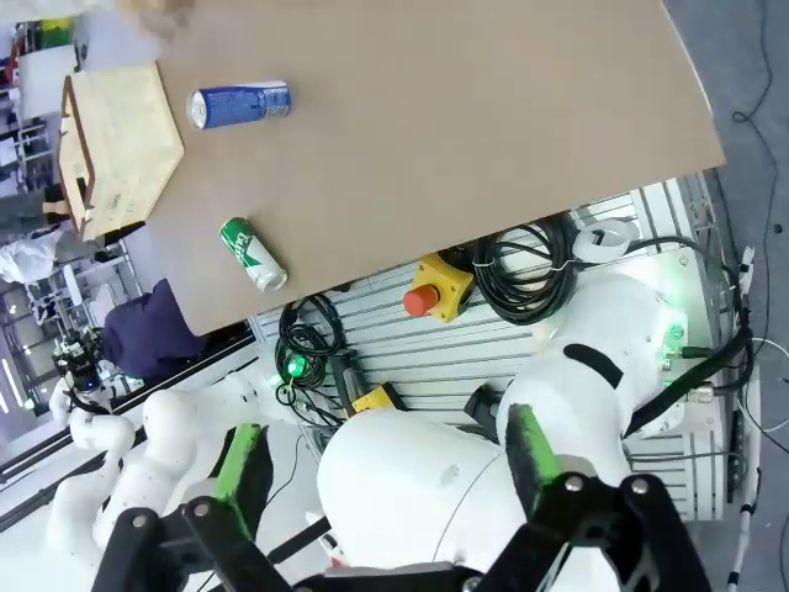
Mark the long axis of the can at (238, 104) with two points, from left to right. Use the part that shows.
(187, 114) and (290, 96)

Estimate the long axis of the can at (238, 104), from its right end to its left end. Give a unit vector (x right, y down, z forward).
(-0.69, 0.37, -0.62)

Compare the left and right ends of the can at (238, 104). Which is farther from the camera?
The right end.

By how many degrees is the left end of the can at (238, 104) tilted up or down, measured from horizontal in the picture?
10 degrees down.

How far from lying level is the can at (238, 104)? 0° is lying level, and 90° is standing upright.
83 degrees.

